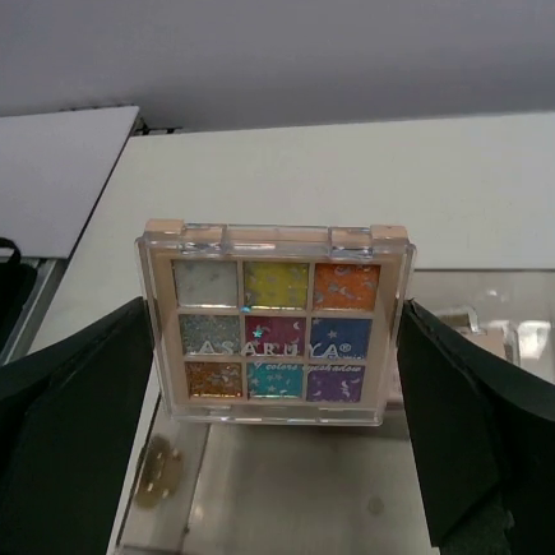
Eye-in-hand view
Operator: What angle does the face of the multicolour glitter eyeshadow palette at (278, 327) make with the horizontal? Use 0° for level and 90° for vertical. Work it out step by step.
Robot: Normal (right, down, forward): x=-0.03, y=0.53, z=-0.85
Up: x=-0.25, y=-0.51, z=-0.82
Result: 65 degrees
